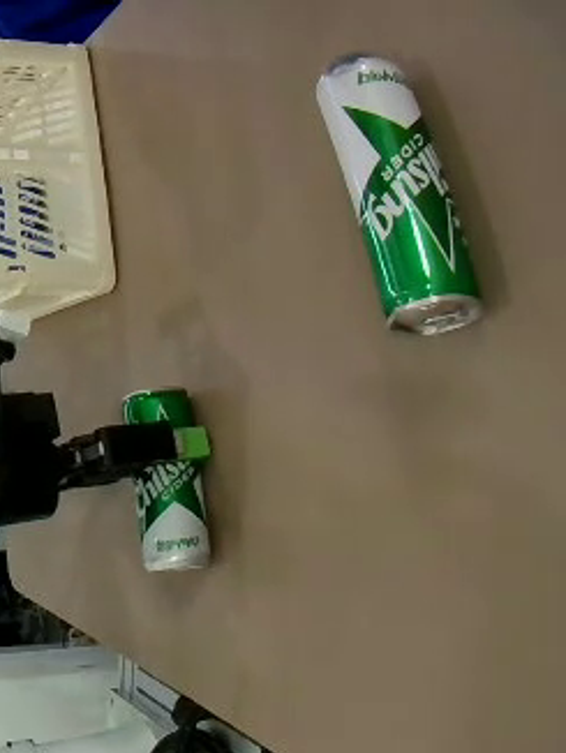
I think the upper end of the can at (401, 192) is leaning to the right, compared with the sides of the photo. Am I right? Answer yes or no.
no
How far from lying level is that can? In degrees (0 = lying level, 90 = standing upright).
1°
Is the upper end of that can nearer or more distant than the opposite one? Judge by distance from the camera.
more distant
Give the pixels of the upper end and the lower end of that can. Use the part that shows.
(352, 55) and (437, 333)
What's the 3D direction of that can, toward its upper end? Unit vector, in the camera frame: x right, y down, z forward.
[-0.15, -0.97, 0.19]
